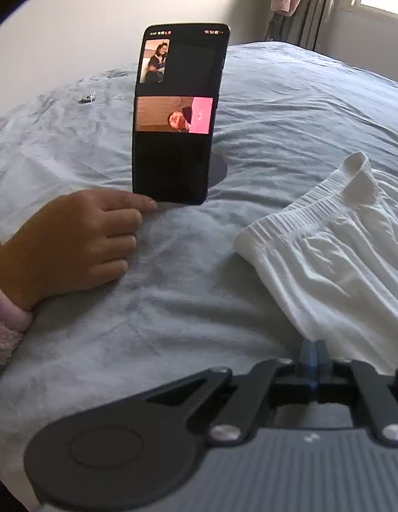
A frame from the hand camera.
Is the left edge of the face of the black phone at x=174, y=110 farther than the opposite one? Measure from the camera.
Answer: Yes.
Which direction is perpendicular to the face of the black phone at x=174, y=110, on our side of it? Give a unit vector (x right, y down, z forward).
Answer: [-0.17, 0.53, -0.83]
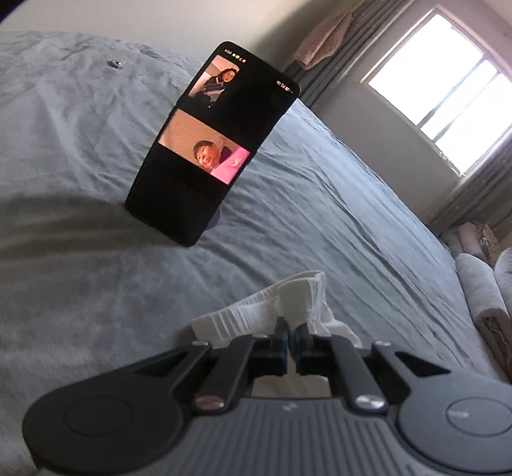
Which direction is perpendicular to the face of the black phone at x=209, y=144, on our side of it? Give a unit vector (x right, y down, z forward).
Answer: [0.04, 0.41, -0.91]
